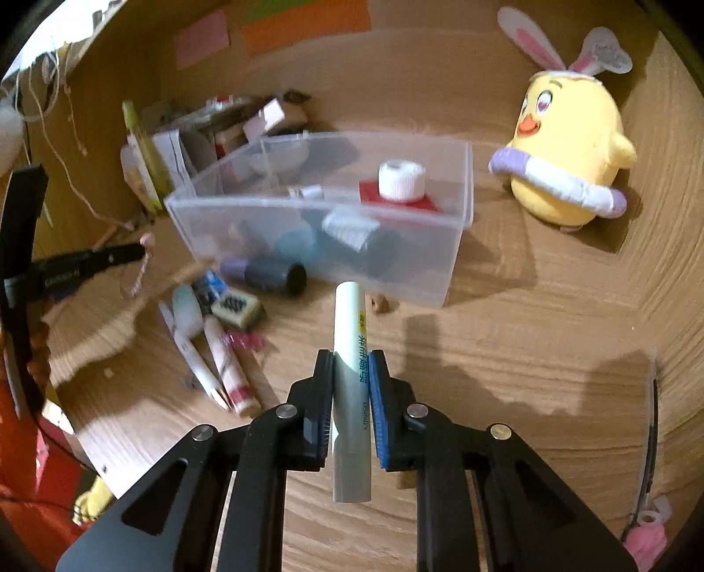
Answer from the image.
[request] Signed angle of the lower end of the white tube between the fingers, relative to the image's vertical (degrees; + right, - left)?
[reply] 1
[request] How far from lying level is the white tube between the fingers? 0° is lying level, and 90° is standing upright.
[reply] 10°
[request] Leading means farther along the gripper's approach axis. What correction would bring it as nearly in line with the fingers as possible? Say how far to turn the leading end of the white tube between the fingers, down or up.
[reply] turn it 42° down
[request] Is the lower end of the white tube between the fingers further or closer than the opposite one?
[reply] closer
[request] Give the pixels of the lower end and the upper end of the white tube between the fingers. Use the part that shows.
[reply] (x=352, y=502) and (x=350, y=282)
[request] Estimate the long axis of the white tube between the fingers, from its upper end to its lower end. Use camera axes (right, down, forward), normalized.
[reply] [0.02, 0.82, -0.57]
